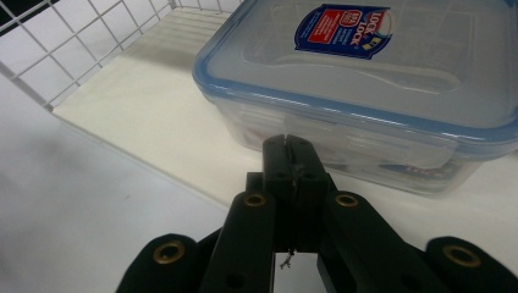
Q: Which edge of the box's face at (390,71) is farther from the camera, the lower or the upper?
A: The upper edge.
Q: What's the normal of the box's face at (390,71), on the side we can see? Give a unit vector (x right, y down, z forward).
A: x=-0.19, y=-0.52, z=-0.83
